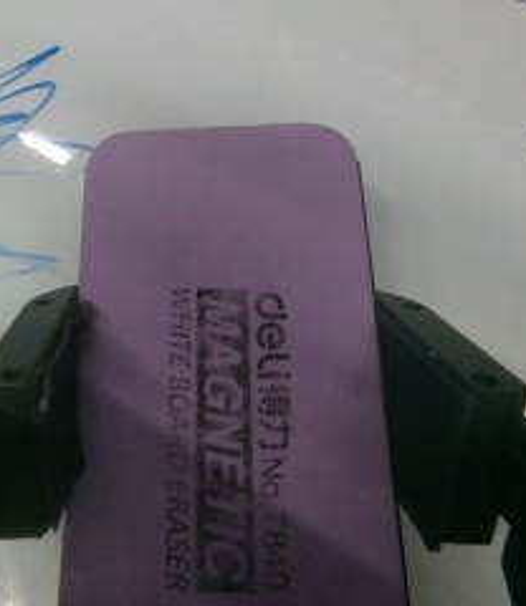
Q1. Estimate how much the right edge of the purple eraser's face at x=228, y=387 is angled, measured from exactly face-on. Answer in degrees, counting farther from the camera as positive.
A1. 0

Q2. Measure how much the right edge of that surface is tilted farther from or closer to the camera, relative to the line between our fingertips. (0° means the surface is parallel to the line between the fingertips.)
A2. Closer by 6 degrees.

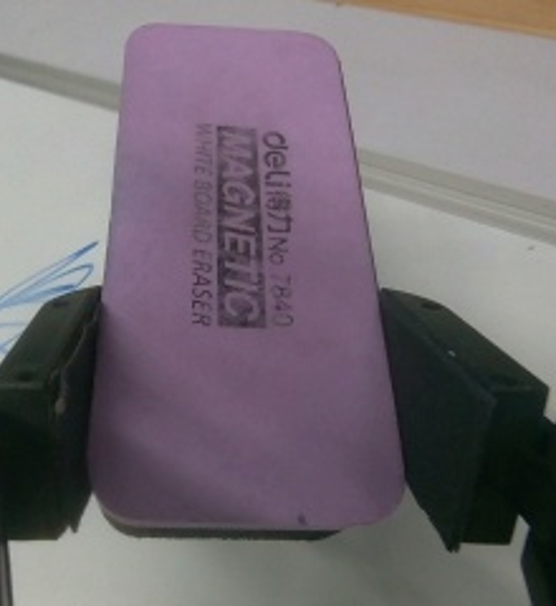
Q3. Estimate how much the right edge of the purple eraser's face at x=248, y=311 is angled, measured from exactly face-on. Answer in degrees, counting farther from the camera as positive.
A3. 8

